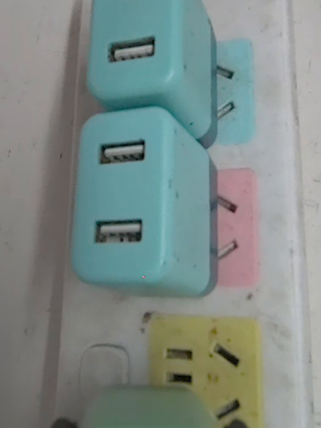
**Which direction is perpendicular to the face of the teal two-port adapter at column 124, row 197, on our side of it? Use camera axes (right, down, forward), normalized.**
[-0.32, -0.18, -0.93]

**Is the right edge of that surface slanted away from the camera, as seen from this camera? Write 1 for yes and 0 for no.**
0

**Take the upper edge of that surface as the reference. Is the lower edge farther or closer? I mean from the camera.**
Closer.

